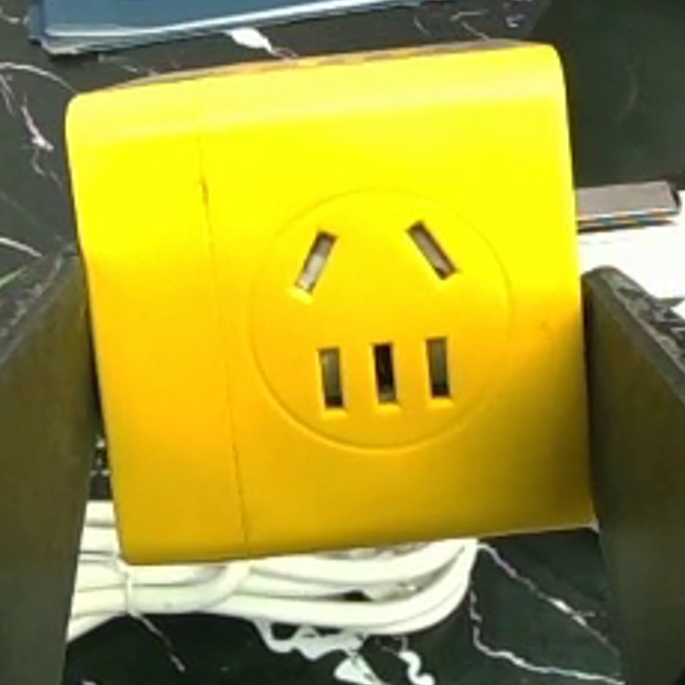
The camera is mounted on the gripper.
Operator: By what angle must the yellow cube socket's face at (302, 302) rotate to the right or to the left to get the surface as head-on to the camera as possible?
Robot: Turn it 2 degrees right
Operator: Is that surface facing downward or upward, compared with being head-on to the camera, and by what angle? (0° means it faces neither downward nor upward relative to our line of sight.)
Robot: 16 degrees down
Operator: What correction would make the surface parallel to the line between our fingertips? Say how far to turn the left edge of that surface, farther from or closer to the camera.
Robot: Turn it 1 degree farther from the camera
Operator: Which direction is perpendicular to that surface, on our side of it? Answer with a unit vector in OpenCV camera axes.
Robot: x=0.00, y=0.31, z=-0.95
